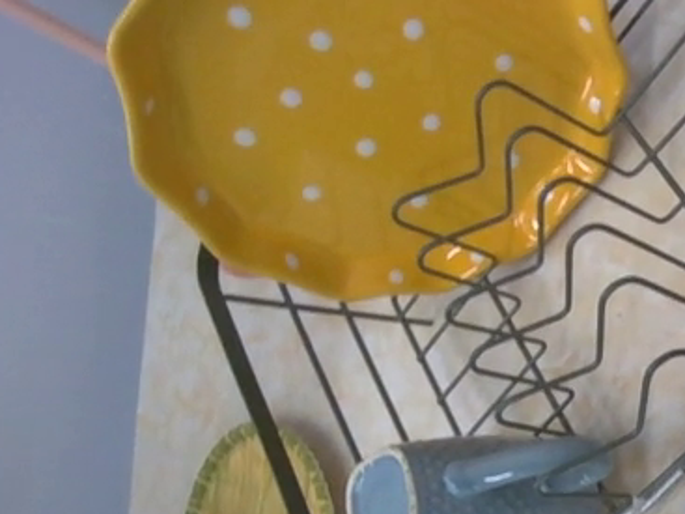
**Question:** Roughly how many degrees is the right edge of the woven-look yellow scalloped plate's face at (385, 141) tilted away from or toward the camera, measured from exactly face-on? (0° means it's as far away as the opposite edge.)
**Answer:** away by 14°

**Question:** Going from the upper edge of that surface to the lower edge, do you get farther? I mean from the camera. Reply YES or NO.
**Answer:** YES

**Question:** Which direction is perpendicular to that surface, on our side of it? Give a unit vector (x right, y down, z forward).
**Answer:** x=0.19, y=0.58, z=-0.79

